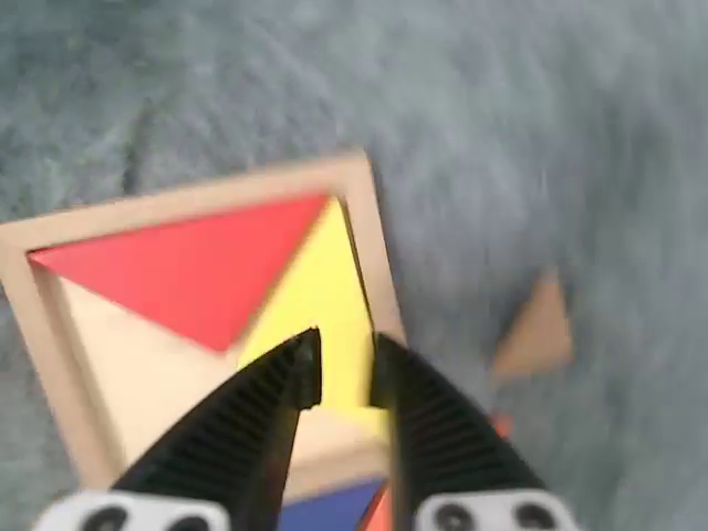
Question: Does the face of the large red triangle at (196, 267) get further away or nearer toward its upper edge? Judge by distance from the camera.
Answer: nearer

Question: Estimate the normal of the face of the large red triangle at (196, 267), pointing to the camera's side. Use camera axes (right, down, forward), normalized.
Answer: [0.13, 0.17, -0.98]

